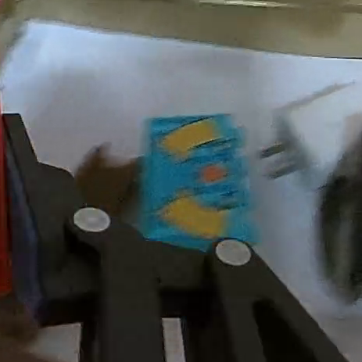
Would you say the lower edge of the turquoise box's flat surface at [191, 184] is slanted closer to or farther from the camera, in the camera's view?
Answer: Closer to the camera.
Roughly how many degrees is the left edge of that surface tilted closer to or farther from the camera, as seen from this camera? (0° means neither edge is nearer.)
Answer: 7° closer to the camera.
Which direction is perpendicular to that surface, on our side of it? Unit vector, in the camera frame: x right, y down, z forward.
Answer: x=0.09, y=-0.58, z=-0.81
